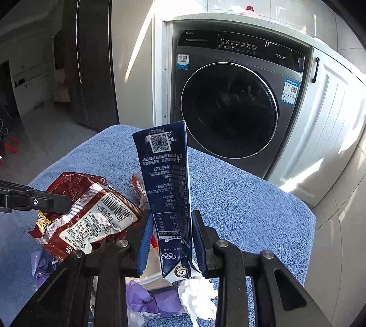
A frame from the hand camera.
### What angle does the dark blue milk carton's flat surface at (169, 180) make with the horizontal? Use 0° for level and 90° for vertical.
61°

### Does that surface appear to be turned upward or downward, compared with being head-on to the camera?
Downward

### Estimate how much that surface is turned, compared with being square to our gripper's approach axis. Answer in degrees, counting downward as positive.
0

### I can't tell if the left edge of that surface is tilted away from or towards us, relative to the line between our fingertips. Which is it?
Away from us

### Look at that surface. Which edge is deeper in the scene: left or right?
The left edge

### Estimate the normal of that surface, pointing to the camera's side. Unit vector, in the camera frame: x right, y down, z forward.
x=-0.14, y=0.17, z=-0.98

